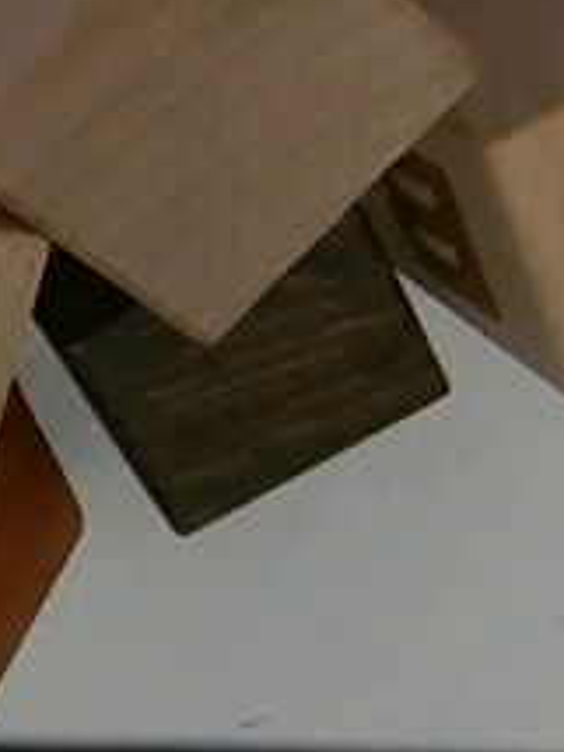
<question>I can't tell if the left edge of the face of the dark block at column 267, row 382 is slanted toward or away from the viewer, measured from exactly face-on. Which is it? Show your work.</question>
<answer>Normal (right, down, forward): [0.42, 0.50, -0.75]
Result: toward the viewer</answer>
